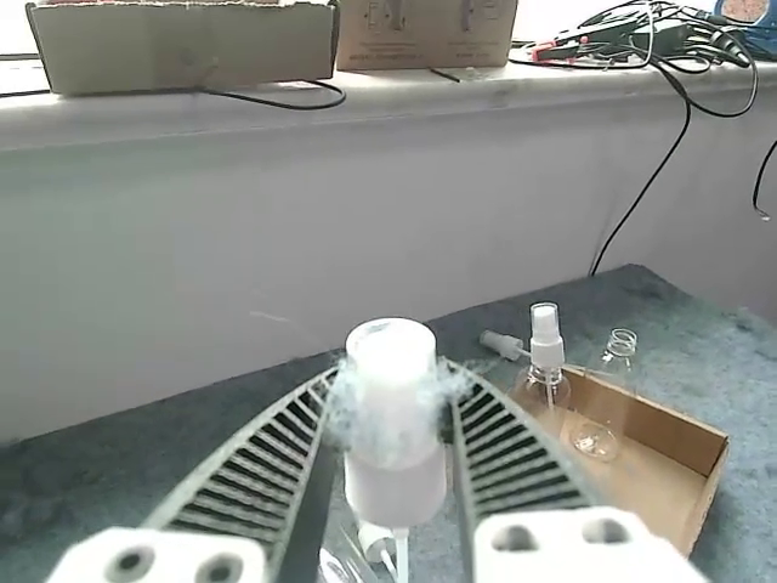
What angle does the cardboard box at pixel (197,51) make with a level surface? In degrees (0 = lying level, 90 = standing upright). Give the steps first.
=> Ends: left (37,58); right (339,46)
Axis, right to left (right, down, forward): [-0.89, 0.21, -0.40]
Up: [0.02, -0.87, -0.49]
Result: 0 degrees
